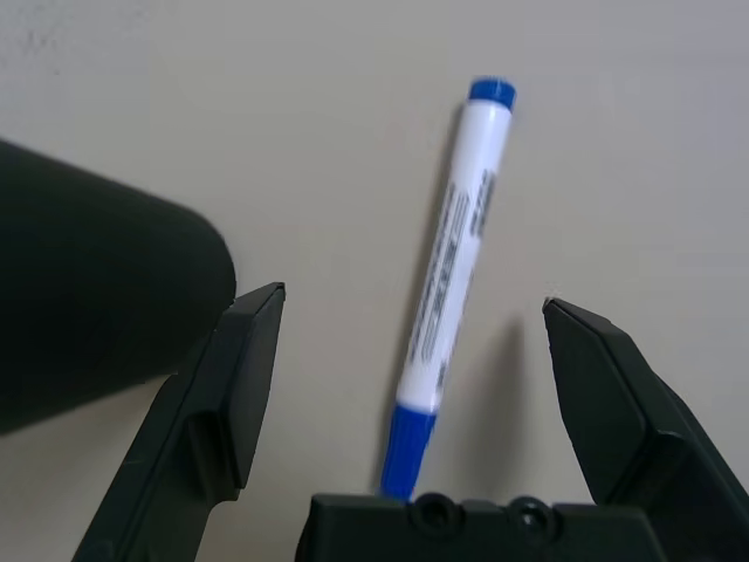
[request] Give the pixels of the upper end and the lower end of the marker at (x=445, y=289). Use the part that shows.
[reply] (x=494, y=78) and (x=396, y=497)
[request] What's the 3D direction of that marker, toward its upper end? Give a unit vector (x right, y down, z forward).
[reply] x=0.22, y=-0.97, z=-0.06
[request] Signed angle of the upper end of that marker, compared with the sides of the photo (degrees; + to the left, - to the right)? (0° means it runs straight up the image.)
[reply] -13
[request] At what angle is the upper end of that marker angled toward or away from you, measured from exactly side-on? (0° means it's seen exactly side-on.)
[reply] Toward me by 3°.
